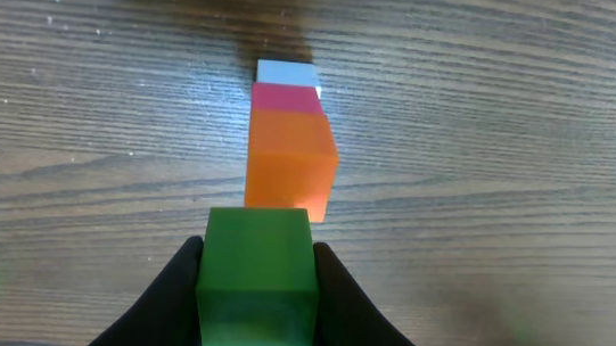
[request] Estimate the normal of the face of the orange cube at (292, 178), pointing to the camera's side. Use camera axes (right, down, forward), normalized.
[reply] x=0.13, y=0.56, z=-0.82
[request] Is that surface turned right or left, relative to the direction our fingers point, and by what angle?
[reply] 2 degrees right
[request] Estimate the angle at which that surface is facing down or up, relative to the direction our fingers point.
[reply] 2 degrees down
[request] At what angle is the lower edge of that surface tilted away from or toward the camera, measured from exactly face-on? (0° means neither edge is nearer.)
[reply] 35 degrees away
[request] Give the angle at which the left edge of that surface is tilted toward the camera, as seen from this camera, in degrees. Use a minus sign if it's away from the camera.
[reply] 6
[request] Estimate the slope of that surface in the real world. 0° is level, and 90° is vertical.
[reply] 2 degrees
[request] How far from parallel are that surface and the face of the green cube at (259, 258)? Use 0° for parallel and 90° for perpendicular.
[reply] 82 degrees
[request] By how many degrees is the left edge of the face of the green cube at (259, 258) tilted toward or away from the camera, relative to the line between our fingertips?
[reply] 1 degree away
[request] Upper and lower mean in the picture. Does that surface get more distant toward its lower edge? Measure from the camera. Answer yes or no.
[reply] No
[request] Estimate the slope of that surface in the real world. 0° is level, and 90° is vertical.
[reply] 85 degrees
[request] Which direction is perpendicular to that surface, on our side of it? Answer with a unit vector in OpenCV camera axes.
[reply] x=0.09, y=-0.74, z=-0.66
